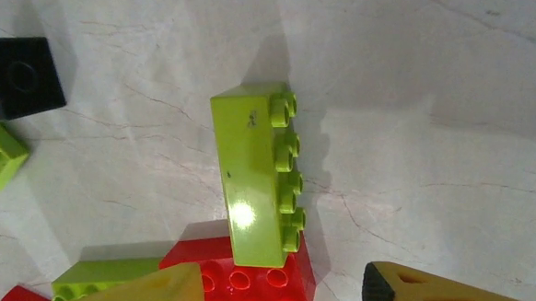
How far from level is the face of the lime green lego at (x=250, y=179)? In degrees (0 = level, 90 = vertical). 1 deg
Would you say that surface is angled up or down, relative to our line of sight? down
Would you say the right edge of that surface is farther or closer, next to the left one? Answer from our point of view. closer
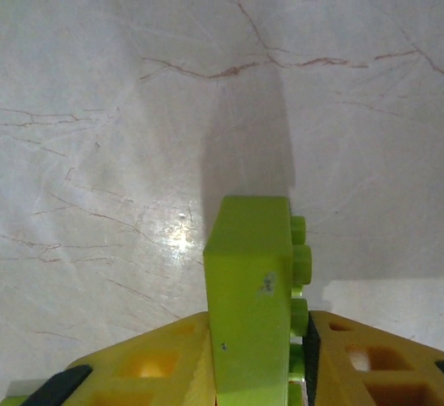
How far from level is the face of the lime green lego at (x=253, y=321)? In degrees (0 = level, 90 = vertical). 3 deg
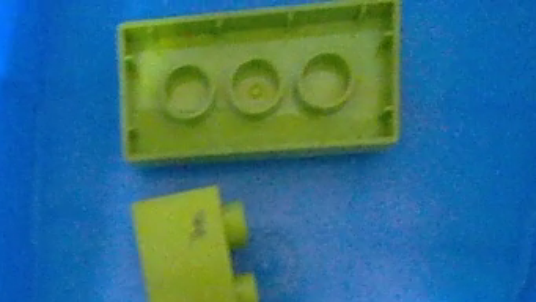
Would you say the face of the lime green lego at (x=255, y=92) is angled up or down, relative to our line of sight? up
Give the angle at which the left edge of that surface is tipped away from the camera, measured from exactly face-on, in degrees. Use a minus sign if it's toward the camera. -1
